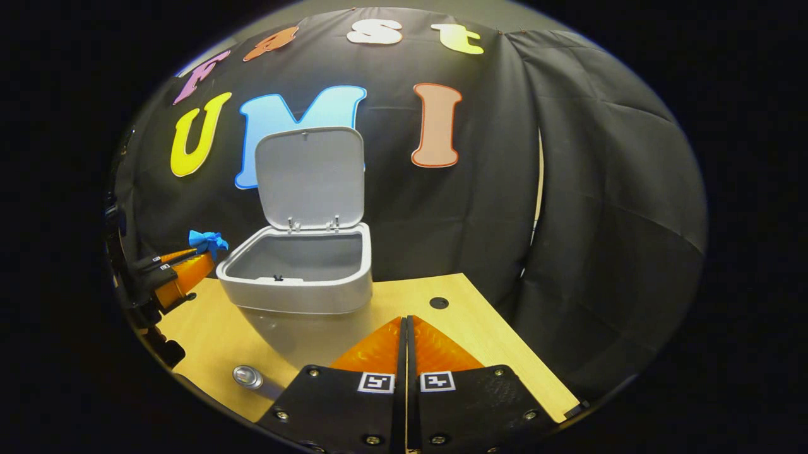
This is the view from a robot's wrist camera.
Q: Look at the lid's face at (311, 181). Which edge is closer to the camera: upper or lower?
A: Upper
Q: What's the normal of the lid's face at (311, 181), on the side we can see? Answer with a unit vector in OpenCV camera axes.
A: (0.16, 0.45, -0.88)
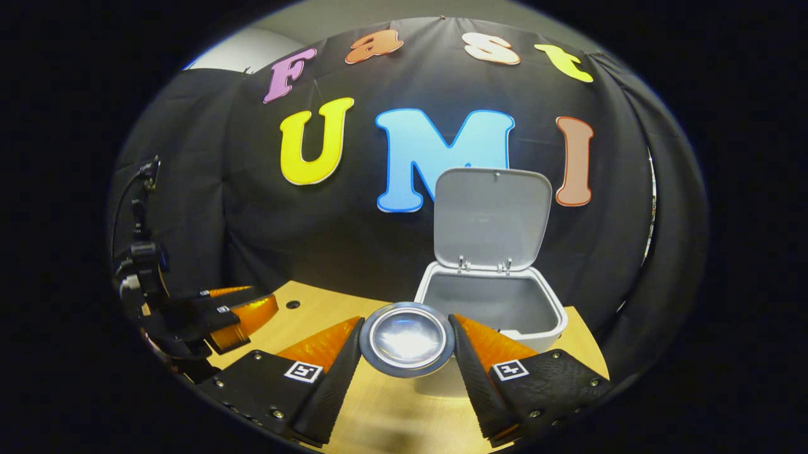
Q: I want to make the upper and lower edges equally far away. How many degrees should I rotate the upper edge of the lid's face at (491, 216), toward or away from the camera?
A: Turn it 19° away from the camera
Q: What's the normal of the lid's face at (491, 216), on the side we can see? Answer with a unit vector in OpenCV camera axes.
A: (-0.28, 0.38, -0.88)
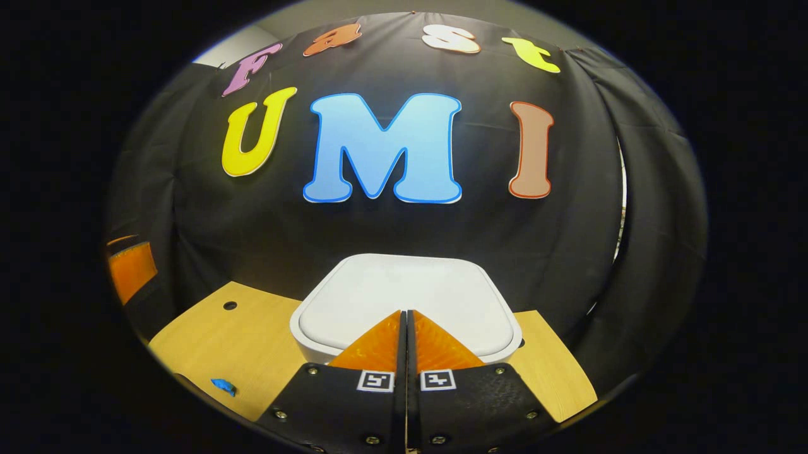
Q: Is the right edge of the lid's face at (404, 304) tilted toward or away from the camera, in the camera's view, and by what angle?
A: 4° away
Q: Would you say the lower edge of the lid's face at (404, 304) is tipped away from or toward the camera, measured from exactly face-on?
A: Toward
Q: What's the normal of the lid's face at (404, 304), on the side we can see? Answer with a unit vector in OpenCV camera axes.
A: (0.04, -0.95, -0.29)
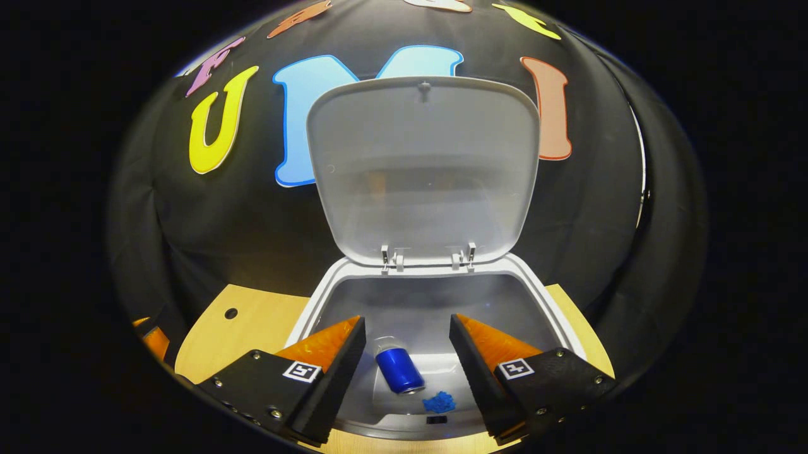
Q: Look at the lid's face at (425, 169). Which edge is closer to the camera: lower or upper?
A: Upper
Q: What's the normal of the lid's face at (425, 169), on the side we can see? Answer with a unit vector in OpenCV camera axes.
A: (-0.06, 0.53, -0.84)
